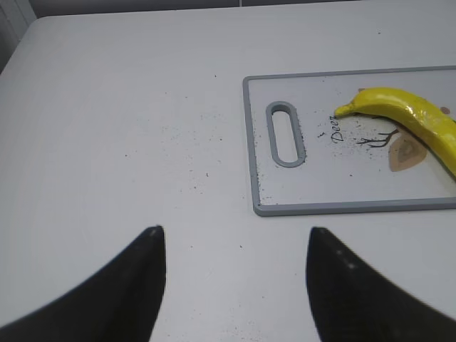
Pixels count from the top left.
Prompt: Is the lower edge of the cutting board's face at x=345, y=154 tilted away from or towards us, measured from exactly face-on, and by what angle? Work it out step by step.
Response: Normal (right, down, forward): (-0.04, -0.60, -0.80)
Result: 40° towards

